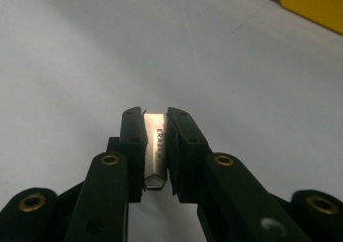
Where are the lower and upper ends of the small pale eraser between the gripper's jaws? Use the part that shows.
(156, 190) and (155, 113)
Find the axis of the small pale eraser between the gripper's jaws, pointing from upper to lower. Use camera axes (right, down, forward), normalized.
x=0.05, y=0.92, z=-0.38
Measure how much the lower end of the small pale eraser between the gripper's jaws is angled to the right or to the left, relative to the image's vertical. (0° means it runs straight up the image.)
1° to the right.
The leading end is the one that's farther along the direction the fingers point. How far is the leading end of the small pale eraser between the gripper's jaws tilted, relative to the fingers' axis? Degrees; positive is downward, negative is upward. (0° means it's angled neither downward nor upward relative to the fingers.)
-50
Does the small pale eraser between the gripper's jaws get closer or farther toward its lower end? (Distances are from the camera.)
Closer.
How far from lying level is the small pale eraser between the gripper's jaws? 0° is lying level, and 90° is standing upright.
7°.
